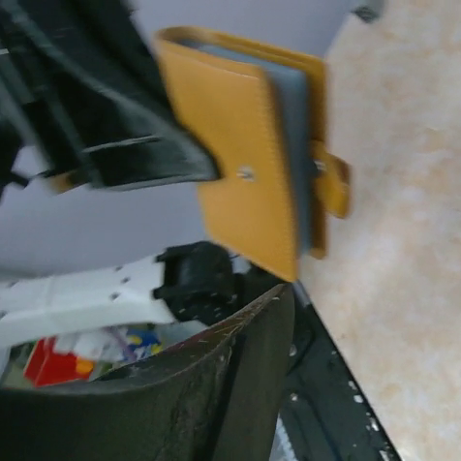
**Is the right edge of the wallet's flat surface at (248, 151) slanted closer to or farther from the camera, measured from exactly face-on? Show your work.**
Normal (right, down, forward): (-0.73, 0.48, -0.49)
Result: closer

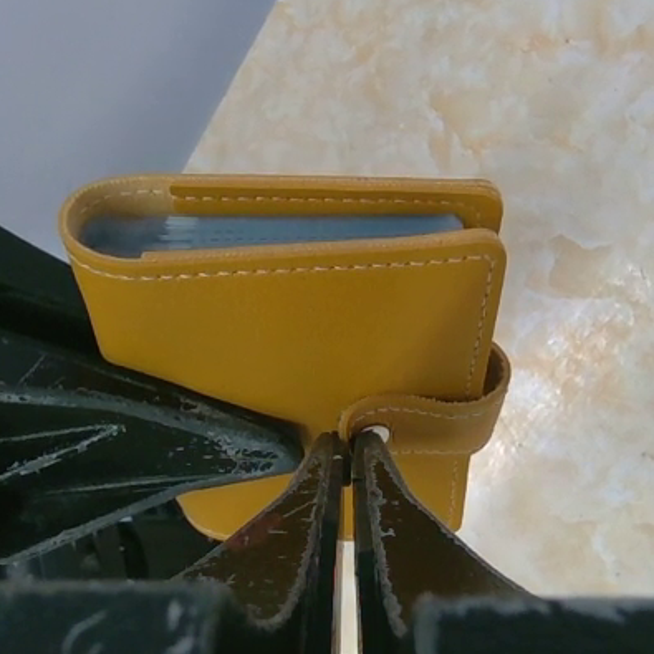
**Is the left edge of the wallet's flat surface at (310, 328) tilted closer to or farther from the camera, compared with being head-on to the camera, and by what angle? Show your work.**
Normal (right, down, forward): (0.01, 0.70, -0.72)
Result: 0 degrees

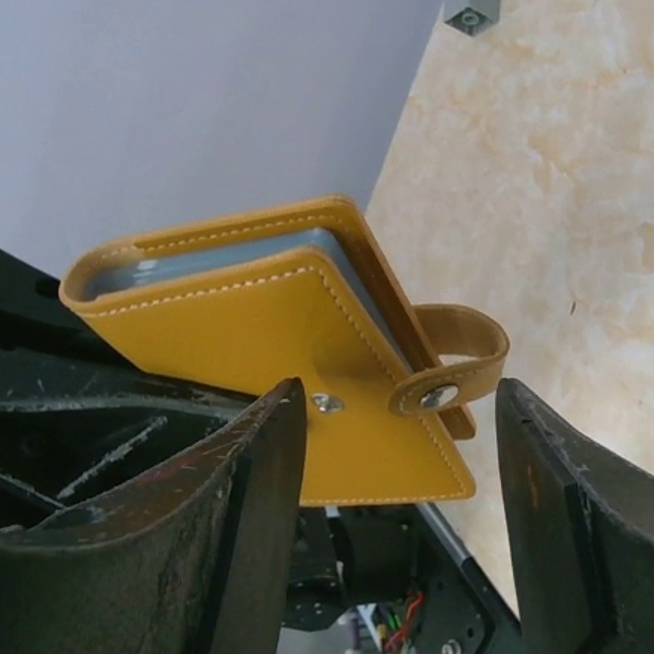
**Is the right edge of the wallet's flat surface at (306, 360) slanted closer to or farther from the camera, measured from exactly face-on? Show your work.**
Normal (right, down, forward): (-0.23, 0.75, -0.62)
Result: closer

